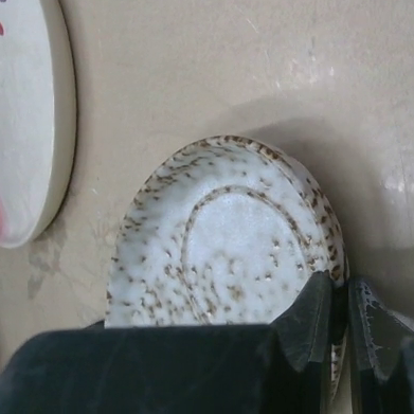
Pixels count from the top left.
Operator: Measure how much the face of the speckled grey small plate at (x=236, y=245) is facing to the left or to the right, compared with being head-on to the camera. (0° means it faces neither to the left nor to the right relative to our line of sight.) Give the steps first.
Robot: Normal (right, down, forward): (-0.73, 0.21, -0.65)
Result: Left by 45 deg.
